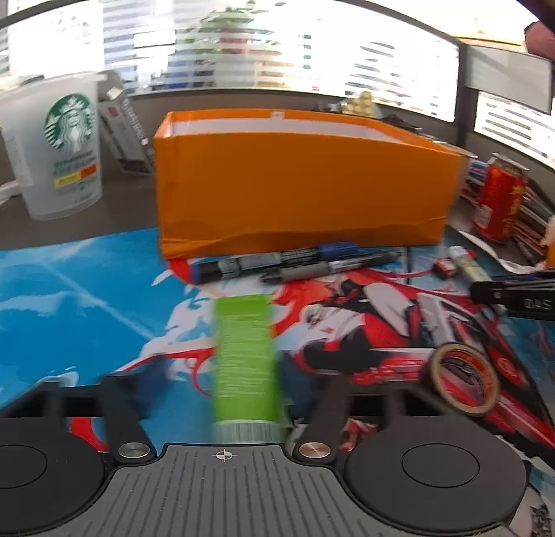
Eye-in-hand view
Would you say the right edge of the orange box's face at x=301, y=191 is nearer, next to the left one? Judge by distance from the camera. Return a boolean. False
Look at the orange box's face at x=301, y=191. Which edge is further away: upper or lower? Lower
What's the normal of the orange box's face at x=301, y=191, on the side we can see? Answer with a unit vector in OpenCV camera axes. x=0.24, y=0.54, z=-0.80
